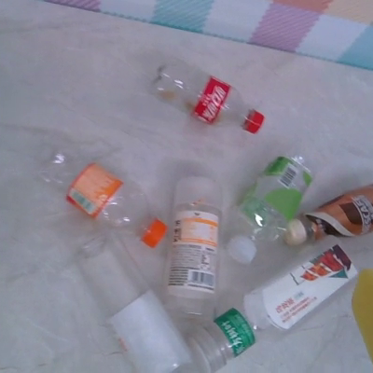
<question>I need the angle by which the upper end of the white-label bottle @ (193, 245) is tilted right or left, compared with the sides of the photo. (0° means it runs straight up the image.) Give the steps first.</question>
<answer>Ends: upper (195, 176); lower (190, 319)
Result: 2° right</answer>
